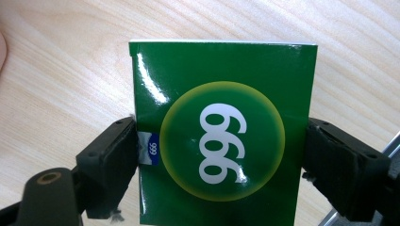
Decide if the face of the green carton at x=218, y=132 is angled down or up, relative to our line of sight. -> down
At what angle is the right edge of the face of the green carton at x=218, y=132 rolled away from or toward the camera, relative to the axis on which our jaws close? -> 2° toward
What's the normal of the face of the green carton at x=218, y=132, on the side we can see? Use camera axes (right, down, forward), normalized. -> (-0.03, 0.19, -0.98)
